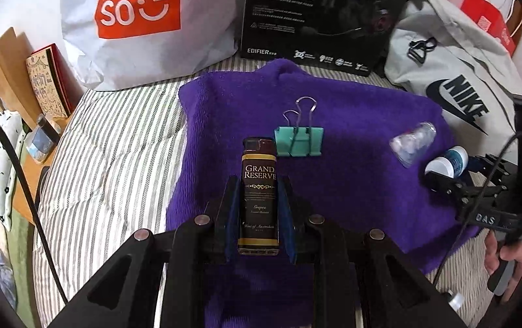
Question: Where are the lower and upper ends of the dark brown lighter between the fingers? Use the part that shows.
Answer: (259, 255) and (258, 137)

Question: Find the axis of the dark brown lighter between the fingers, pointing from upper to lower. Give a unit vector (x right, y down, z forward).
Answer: (0.01, 0.91, -0.42)

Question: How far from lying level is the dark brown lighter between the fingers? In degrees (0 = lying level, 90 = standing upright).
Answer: 2°.

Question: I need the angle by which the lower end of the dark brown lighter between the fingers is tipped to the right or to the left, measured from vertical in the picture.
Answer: 0°.

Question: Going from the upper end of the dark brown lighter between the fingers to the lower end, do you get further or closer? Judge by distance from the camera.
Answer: Closer.

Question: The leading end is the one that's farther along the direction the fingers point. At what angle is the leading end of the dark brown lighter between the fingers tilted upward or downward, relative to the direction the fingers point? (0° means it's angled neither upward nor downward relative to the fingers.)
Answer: 40° upward.

